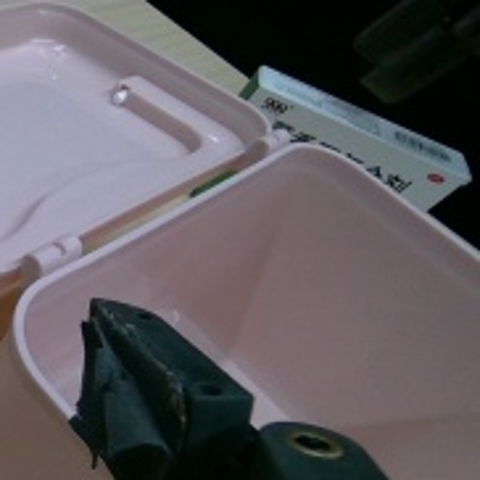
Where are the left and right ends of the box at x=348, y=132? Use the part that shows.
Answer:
x=248, y=84 and x=464, y=186
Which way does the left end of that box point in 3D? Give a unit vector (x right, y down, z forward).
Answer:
[-0.81, -0.48, -0.34]
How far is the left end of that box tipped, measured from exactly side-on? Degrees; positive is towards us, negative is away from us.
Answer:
22
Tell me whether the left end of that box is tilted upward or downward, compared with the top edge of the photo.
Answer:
Up
